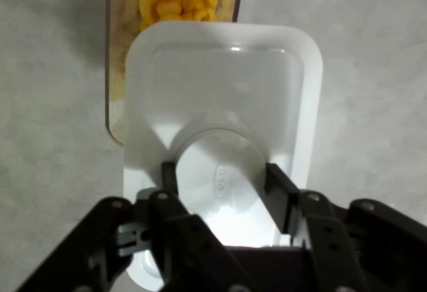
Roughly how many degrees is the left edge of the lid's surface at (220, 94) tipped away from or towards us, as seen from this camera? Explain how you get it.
Normal (right, down, forward): (0.19, 0.22, -0.96)
Result: 12° towards

